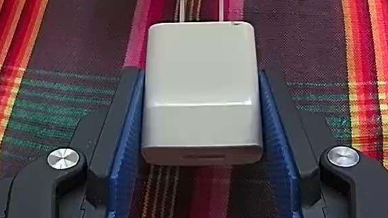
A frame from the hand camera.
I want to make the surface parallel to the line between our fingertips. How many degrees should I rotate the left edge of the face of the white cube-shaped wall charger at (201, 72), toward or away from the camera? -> turn it 1° toward the camera
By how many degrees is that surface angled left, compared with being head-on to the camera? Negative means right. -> 0
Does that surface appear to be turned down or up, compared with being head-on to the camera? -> up
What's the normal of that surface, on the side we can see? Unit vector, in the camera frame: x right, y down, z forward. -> [-0.02, -0.41, -0.91]
